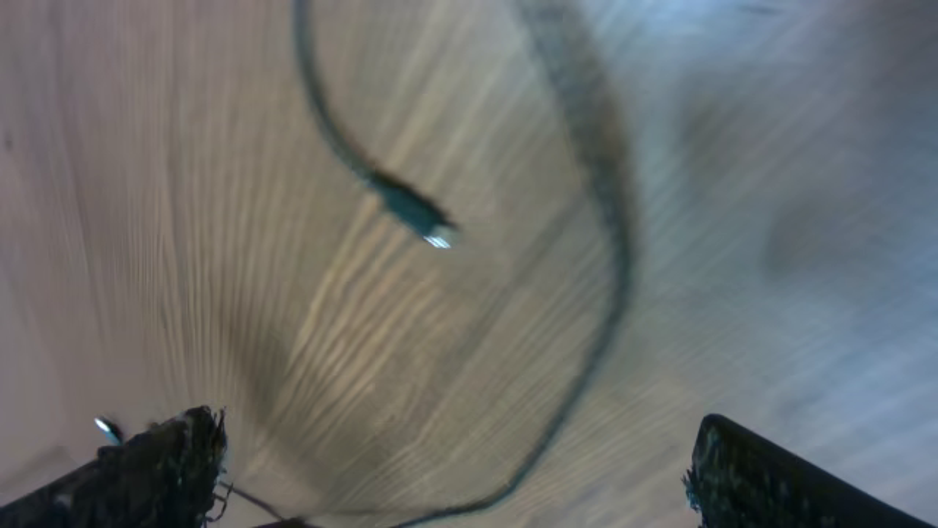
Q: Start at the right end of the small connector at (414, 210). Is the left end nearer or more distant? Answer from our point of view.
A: more distant
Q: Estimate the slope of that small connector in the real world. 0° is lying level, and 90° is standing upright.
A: 0°
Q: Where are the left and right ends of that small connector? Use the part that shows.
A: (374, 175) and (453, 244)
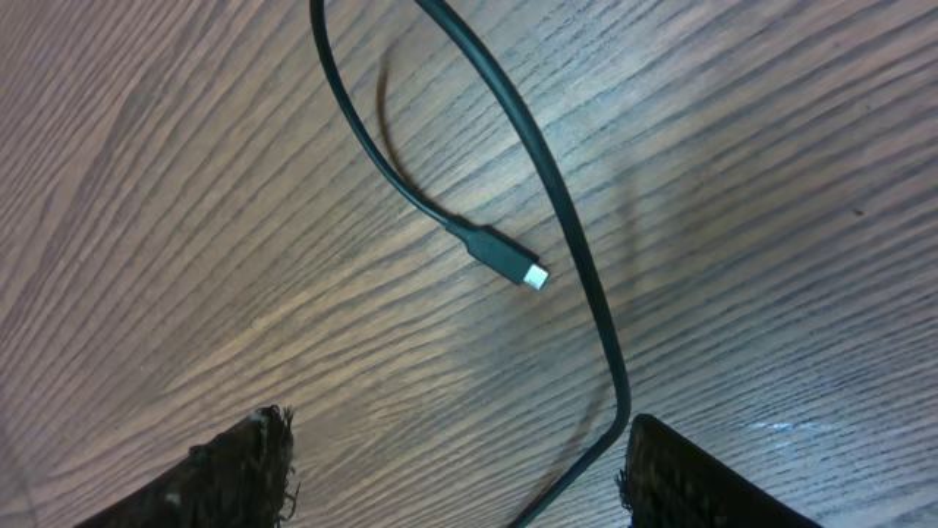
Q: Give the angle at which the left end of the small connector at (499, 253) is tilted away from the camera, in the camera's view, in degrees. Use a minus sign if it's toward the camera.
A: 7
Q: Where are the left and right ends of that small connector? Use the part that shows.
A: (454, 226) and (545, 281)
